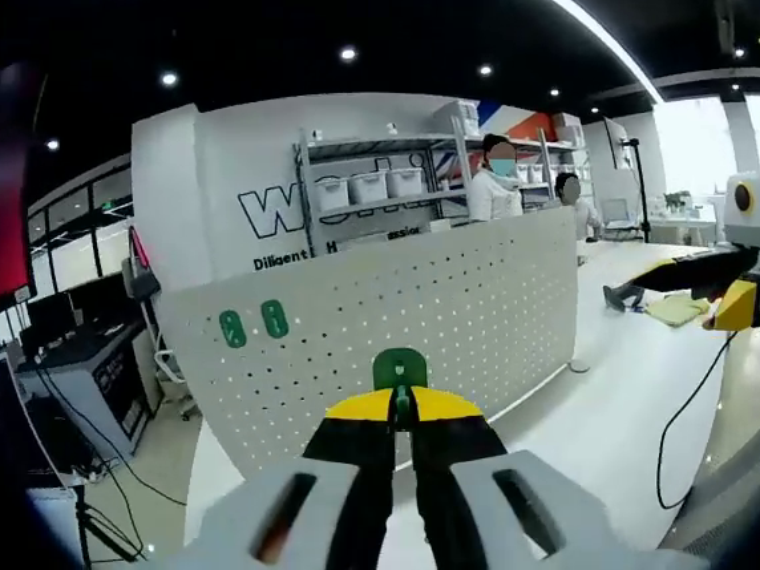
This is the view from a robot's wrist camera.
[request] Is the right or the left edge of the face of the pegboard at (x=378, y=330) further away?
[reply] Right
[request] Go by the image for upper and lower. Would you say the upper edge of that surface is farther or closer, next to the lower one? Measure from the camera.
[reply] Closer
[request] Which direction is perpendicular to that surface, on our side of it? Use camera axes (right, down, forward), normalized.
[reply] [0.35, 0.17, -0.92]
